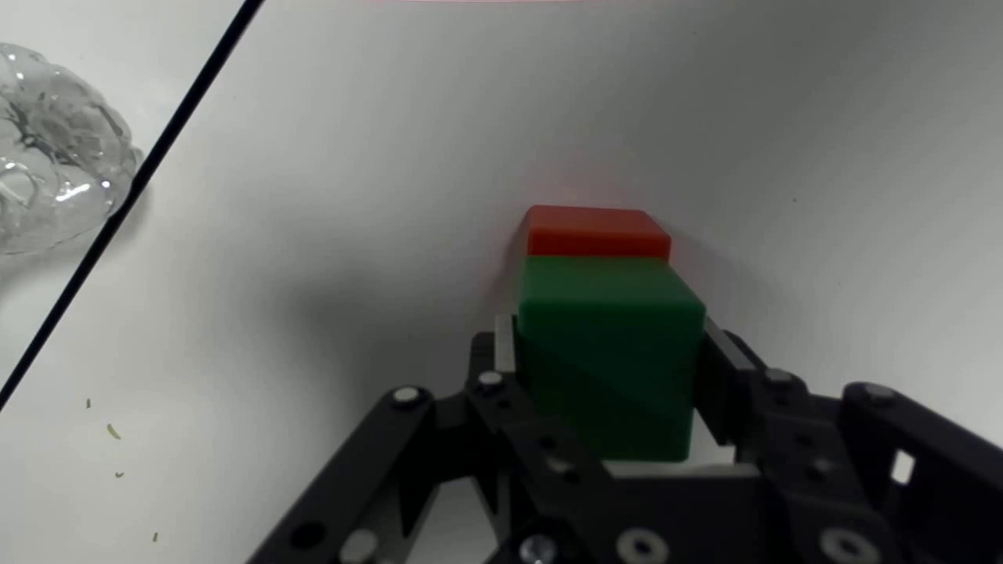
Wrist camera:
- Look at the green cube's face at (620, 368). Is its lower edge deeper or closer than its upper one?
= deeper
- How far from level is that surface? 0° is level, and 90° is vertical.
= 3°
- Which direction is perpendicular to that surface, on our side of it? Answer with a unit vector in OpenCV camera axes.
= (-0.05, 0.27, -0.96)
